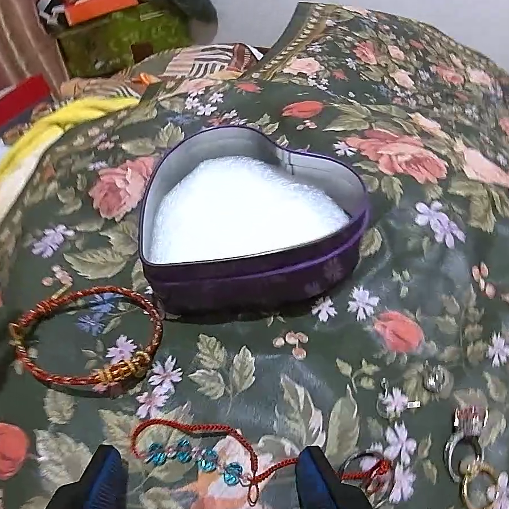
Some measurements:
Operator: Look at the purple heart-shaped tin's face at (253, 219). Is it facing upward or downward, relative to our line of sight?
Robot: up
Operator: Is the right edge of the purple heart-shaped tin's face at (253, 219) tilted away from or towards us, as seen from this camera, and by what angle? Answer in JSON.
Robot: {"direction": "towards", "degrees": 5}
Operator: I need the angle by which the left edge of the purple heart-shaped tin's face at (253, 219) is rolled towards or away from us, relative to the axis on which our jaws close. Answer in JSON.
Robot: {"direction": "away", "degrees": 10}
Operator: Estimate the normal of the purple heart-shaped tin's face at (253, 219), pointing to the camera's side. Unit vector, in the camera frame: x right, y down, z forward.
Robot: (-0.05, -0.65, -0.76)
